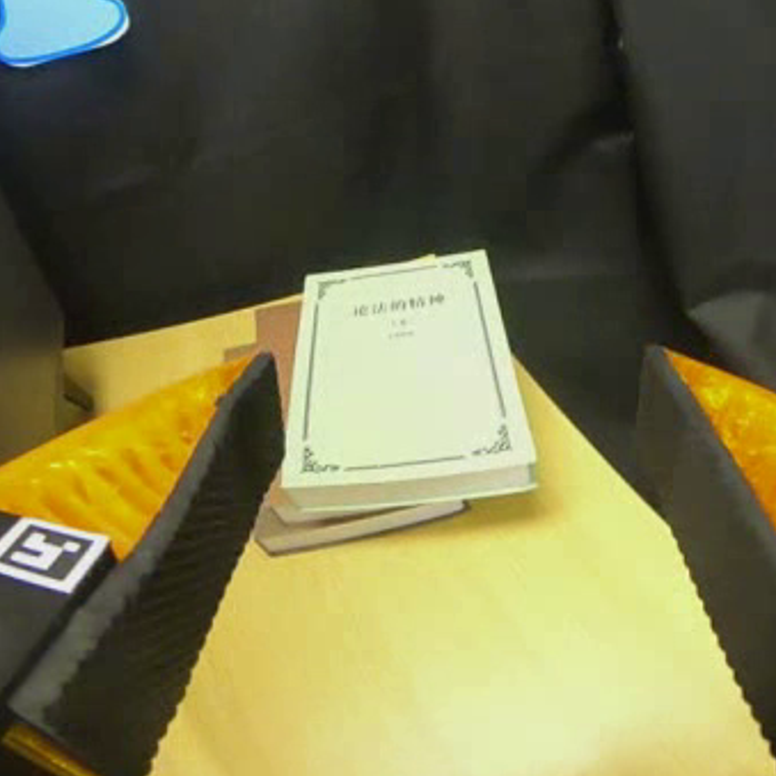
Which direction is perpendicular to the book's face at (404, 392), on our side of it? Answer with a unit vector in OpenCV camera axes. [-0.29, -0.64, -0.71]
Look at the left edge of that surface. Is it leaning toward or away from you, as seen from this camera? away
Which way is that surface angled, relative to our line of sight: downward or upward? up
